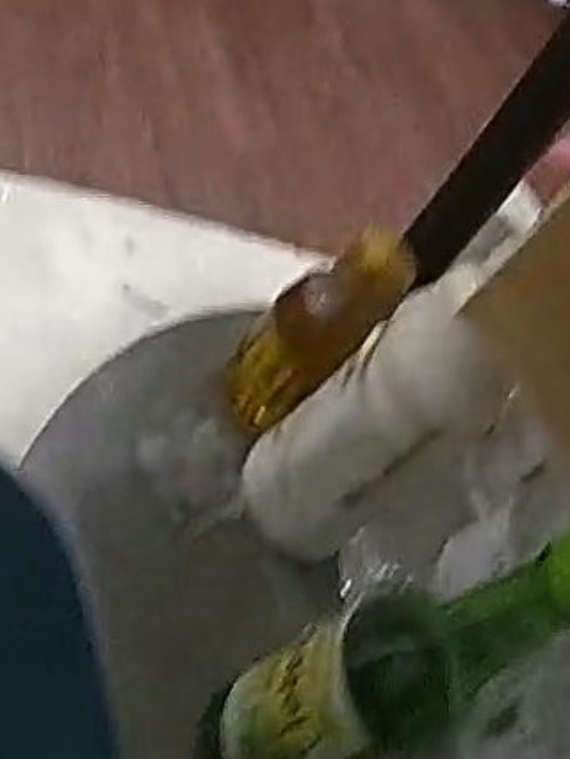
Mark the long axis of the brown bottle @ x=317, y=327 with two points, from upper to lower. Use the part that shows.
x=402, y=239 and x=229, y=412

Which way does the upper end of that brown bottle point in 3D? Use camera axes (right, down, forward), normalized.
[0.64, -0.57, -0.52]

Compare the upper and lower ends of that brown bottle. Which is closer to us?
Upper.

